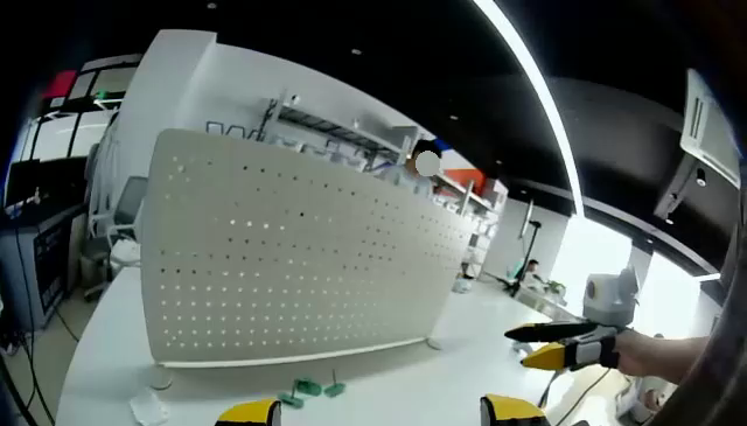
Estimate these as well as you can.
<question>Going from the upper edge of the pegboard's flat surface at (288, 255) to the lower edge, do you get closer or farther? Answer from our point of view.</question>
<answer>farther</answer>
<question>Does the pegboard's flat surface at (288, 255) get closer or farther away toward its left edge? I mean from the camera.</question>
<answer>closer</answer>
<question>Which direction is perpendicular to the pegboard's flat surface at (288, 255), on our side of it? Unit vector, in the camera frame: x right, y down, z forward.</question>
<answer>(0.57, 0.19, -0.80)</answer>
